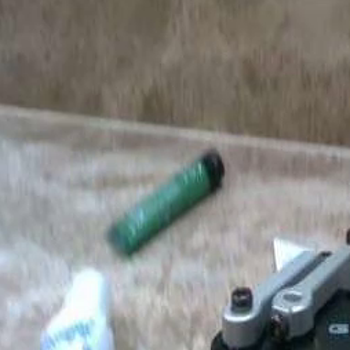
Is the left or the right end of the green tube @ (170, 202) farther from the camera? Right
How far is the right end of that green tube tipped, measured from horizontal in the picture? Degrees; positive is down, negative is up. -36
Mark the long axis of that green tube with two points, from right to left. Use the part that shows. (223, 163) and (111, 245)
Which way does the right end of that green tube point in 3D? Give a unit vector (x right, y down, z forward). [0.82, -0.44, 0.36]
